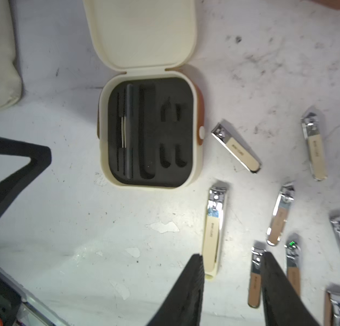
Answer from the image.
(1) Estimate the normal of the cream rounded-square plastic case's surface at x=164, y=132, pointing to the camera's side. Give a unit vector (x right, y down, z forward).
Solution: [-0.47, 0.11, -0.87]
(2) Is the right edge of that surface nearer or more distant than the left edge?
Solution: Nearer.
